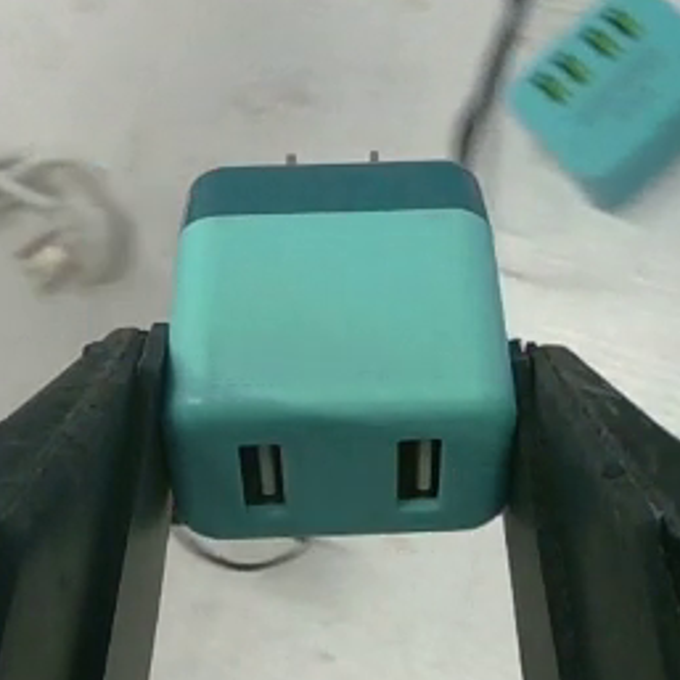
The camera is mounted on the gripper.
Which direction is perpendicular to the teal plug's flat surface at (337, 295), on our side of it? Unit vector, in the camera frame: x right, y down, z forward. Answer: (-0.03, -0.68, -0.74)
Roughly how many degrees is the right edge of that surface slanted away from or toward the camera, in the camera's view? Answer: 3 degrees toward the camera
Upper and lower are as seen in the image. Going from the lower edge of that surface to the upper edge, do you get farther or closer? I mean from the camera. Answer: Farther
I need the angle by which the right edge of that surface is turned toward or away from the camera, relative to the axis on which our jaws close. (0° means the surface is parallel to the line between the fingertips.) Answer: 1 degree toward the camera
